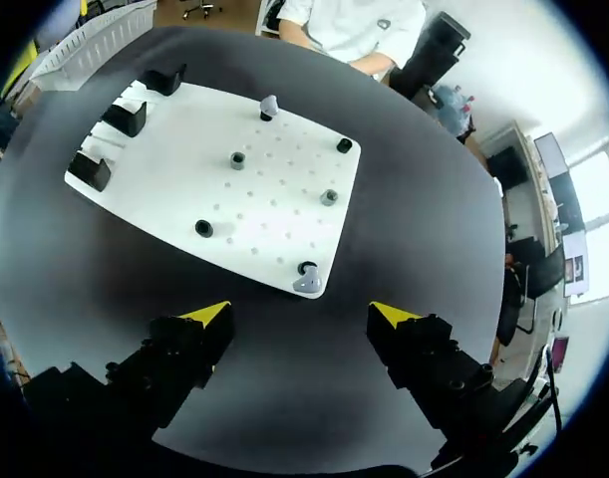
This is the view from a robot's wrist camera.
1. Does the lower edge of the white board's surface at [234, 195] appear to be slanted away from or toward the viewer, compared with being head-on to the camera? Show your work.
Normal (right, down, forward): [0.28, -0.19, -0.94]
Result: Toward.
